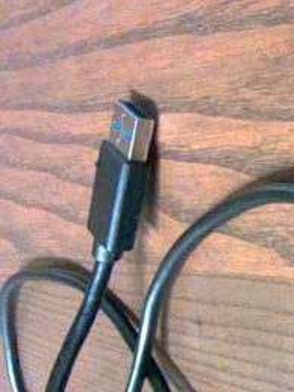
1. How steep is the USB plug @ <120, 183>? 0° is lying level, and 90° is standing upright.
7°
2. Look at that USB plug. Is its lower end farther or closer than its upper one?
farther
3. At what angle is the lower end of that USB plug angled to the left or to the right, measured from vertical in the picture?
8° left
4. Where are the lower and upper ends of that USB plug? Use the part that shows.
<110, 261> and <131, 103>
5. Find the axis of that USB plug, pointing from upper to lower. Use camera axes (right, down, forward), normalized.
(-0.15, 0.88, 0.45)
